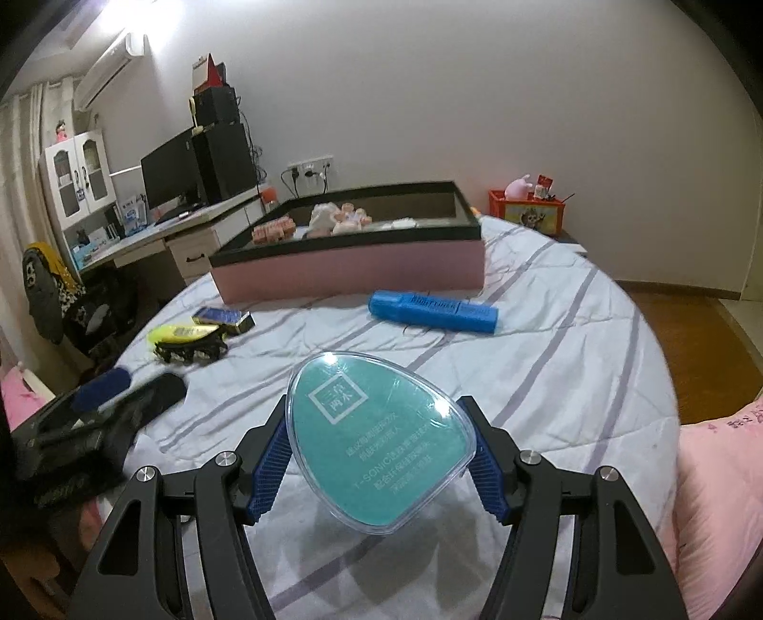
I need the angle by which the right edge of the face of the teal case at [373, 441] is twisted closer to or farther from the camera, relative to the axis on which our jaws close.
6 deg closer
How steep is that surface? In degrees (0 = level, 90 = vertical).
11 deg
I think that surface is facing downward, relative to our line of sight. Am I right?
No
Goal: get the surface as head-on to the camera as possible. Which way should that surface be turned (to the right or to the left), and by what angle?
Turn it 6 deg right
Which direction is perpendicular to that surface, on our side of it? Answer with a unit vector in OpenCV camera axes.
(-0.08, -0.73, -0.68)
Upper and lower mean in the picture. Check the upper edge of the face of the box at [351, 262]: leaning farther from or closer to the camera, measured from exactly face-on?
Closer
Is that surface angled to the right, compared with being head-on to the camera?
No
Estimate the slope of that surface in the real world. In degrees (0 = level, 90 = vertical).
87 deg
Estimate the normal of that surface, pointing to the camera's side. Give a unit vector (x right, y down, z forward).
(-0.14, 0.51, -0.85)
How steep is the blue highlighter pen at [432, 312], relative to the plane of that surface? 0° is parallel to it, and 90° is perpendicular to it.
17 deg
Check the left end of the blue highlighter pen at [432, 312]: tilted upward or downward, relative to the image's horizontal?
Up
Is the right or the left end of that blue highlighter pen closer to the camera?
Right
